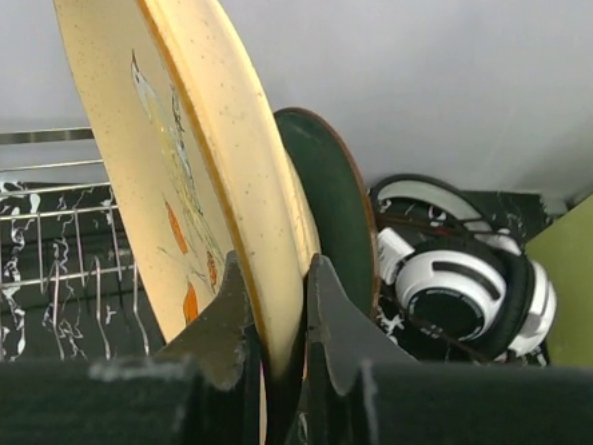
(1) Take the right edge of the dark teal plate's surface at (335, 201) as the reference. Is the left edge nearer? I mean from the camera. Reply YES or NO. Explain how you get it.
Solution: Normal (right, down, forward): [-0.87, 0.05, -0.50]
Result: NO
